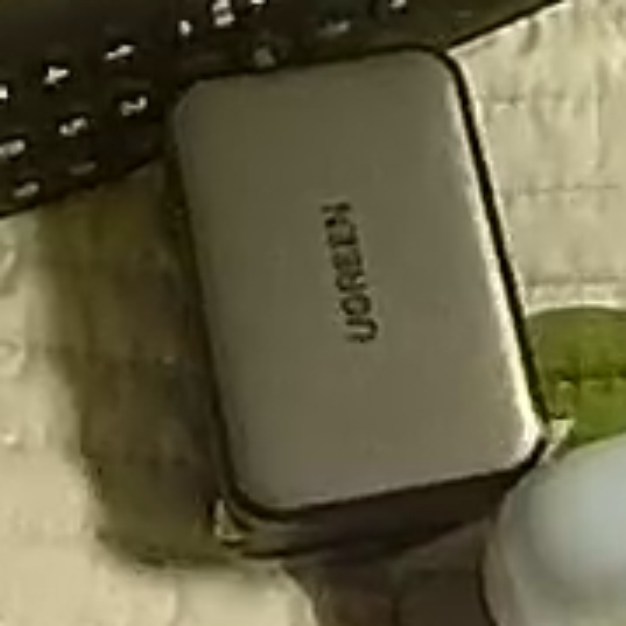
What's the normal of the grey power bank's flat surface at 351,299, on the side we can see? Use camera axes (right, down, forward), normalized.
[0.05, -0.25, -0.97]
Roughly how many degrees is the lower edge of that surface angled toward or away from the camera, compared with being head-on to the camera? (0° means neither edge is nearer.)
15 degrees toward the camera.
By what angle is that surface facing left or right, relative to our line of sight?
4 degrees right.
